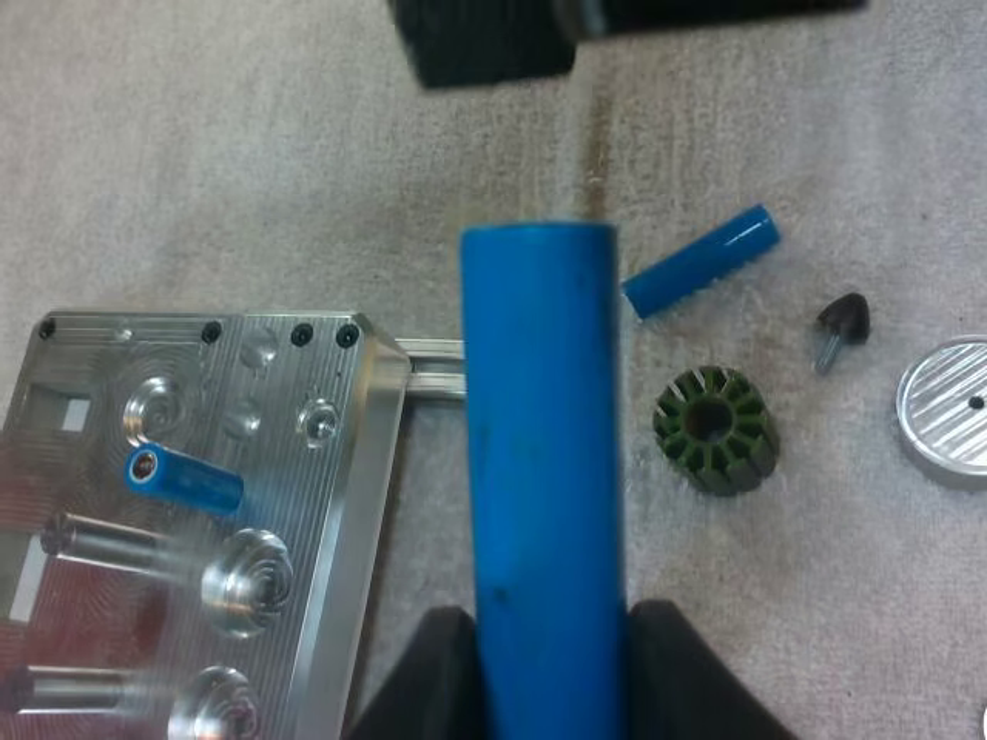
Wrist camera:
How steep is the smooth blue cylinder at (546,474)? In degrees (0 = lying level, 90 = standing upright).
23 degrees
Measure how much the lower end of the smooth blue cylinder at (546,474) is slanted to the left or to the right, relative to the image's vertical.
right by 2 degrees
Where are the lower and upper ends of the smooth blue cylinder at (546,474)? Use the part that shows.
(556,739) and (537,224)
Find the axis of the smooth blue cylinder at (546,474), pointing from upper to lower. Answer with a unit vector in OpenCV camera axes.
(0.04, 1.00, 0.07)
